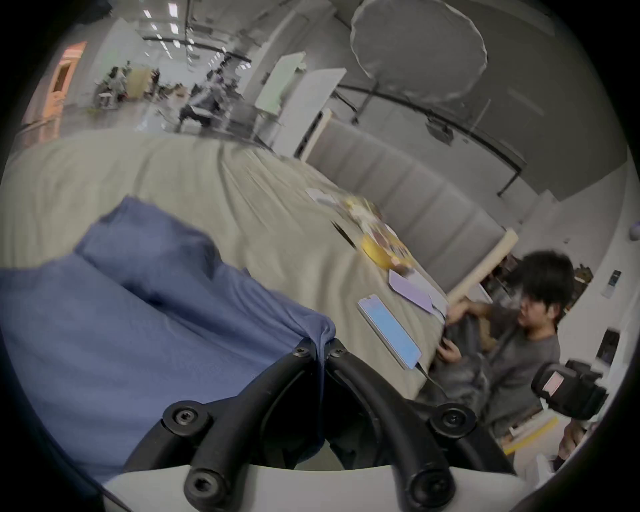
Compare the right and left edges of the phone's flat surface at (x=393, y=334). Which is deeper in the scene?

the right edge

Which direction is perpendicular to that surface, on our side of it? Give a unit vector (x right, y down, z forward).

(0.49, -0.71, -0.50)

